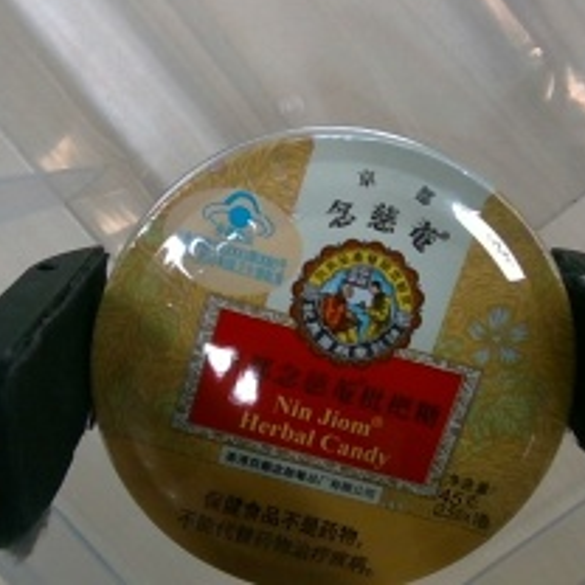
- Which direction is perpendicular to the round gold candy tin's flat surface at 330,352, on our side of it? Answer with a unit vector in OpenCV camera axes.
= x=0.04, y=0.18, z=-0.98
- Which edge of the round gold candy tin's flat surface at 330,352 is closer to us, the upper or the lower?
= upper
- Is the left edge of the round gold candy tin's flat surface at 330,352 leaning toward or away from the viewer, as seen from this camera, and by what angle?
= toward by 6 degrees
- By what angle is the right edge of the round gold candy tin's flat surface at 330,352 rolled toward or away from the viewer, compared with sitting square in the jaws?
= 0 degrees
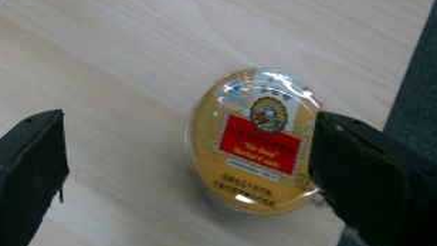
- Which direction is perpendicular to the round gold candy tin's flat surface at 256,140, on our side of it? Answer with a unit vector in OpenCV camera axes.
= x=0.21, y=-0.13, z=-0.97
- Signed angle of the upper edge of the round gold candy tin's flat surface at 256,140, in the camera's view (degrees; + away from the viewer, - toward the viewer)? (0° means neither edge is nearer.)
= 5
